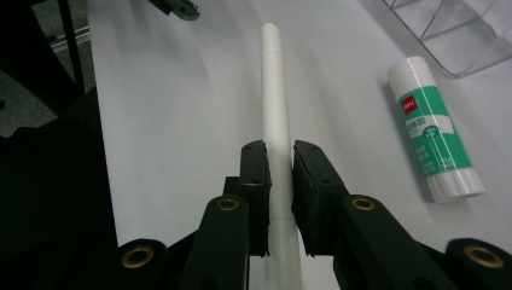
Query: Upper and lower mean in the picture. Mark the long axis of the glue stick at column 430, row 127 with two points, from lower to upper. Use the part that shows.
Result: column 457, row 200 and column 405, row 59
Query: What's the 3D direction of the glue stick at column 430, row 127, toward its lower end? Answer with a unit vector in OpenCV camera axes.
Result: (0.08, 0.92, -0.38)
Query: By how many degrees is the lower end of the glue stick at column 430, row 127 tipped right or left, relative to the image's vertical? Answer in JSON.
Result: {"direction": "right", "degrees": 20}
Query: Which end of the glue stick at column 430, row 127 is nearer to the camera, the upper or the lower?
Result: lower
